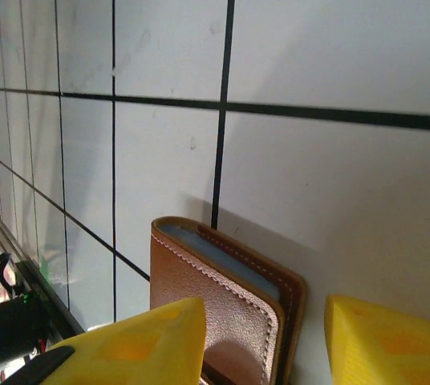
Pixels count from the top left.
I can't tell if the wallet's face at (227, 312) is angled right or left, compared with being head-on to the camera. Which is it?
Left.
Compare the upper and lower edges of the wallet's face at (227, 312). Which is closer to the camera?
Upper.
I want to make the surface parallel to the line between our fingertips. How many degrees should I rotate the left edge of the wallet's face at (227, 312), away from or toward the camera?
Turn it 40° toward the camera.
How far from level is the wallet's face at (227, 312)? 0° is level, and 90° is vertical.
3°.
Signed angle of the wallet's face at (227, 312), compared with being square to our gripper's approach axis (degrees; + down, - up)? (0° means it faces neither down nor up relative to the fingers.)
-15
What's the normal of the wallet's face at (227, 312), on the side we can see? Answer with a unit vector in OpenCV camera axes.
x=-0.75, y=0.15, z=-0.65
